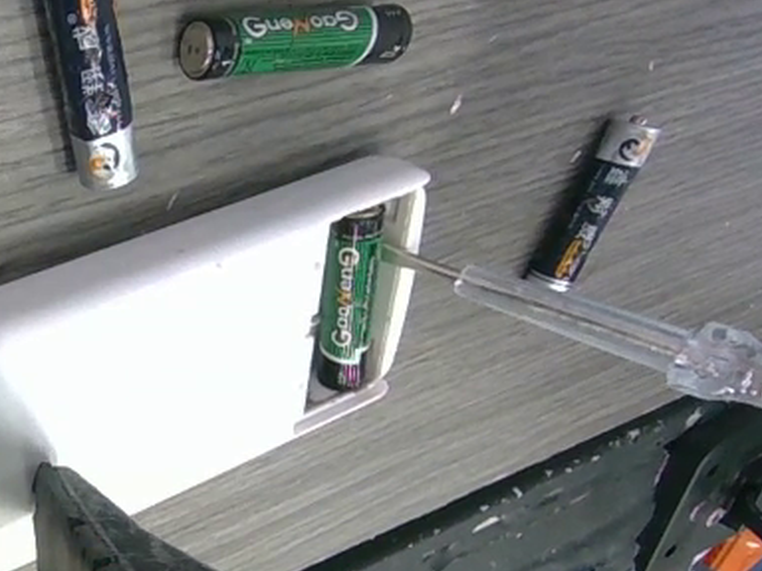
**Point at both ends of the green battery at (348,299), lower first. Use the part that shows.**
(338,390) and (359,206)

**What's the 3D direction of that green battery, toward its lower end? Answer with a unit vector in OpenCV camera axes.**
(-0.09, 0.84, 0.54)

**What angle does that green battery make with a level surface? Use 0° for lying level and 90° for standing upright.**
0 degrees

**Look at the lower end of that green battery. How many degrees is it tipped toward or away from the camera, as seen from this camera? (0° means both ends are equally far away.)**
away by 34 degrees

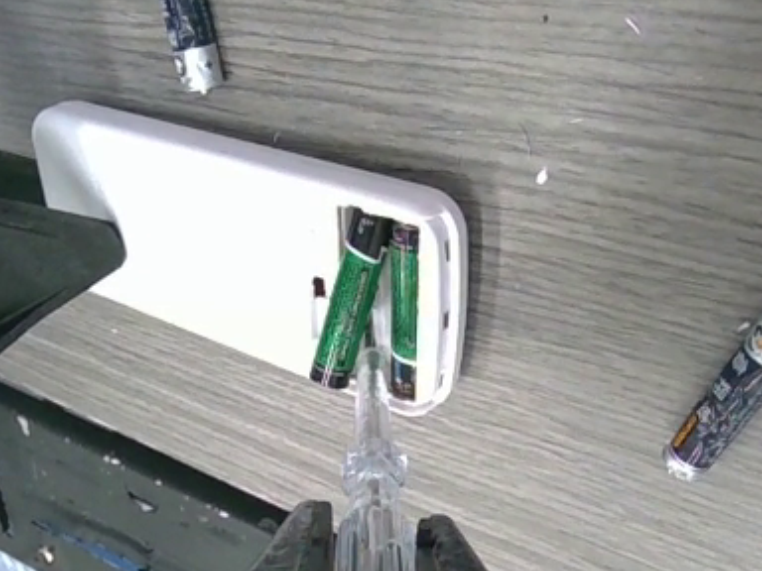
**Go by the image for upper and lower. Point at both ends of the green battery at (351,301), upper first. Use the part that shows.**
(374,214) and (328,387)

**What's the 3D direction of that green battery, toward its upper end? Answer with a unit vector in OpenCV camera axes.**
(0.26, -0.96, -0.12)

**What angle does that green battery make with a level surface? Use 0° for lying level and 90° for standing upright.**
24 degrees

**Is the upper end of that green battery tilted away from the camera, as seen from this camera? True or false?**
false

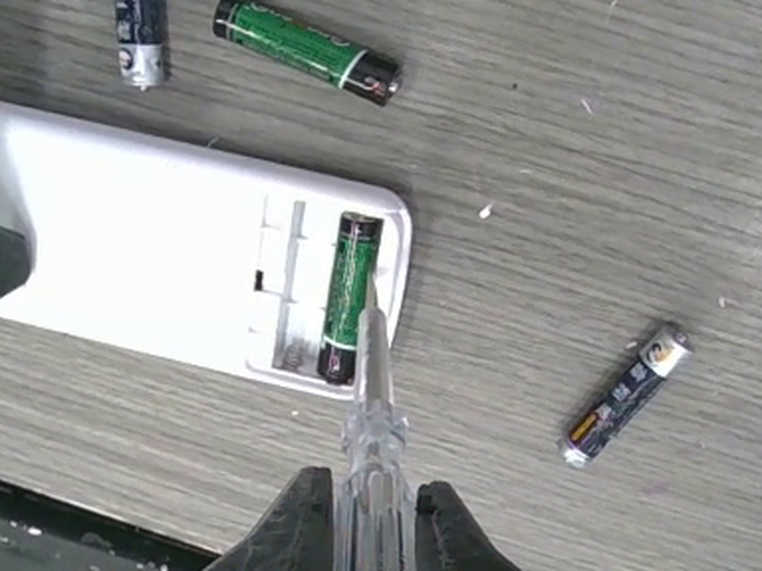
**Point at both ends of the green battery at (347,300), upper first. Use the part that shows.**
(364,215) and (331,383)

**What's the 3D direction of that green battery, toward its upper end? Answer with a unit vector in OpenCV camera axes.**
(0.20, -0.92, -0.34)

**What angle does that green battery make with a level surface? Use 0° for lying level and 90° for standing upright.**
0 degrees

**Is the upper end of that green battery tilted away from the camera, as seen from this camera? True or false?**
false

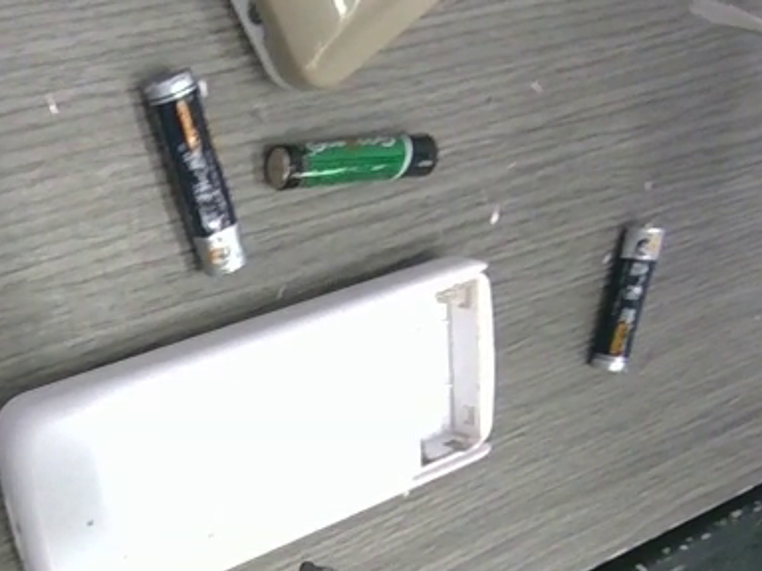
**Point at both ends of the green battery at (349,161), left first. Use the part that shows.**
(264,168) and (437,154)

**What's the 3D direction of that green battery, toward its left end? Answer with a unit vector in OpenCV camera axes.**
(-0.76, 0.09, -0.64)

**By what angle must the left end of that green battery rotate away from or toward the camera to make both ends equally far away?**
turn it away from the camera by 38 degrees

